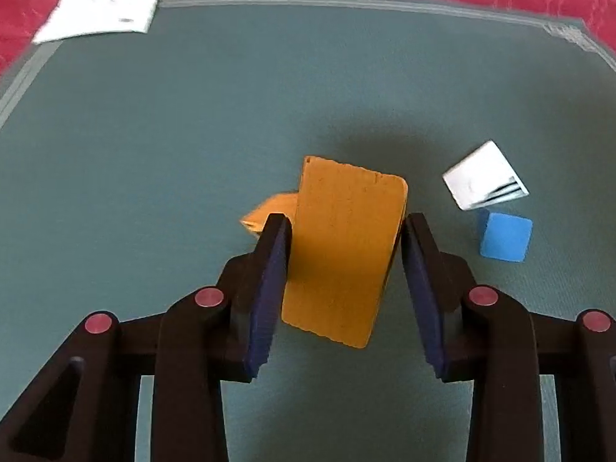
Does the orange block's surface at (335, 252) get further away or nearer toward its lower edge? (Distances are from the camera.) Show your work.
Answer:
Normal (right, down, forward): [-0.34, 0.25, -0.91]
Result: Further away
